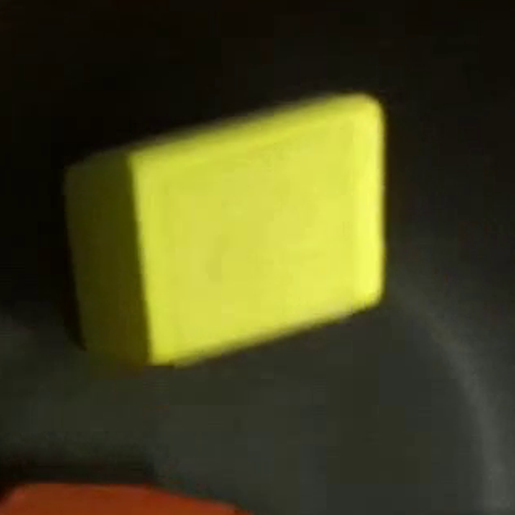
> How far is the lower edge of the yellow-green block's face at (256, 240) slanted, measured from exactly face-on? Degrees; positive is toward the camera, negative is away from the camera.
-7
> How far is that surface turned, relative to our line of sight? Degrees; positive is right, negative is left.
23
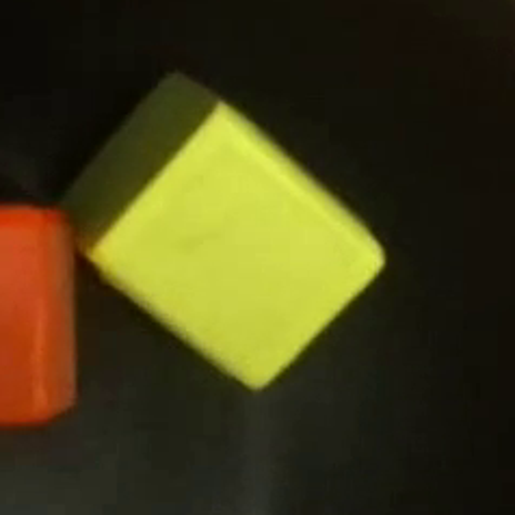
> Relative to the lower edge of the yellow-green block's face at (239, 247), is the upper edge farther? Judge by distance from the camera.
No
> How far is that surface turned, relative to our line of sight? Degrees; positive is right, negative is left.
14
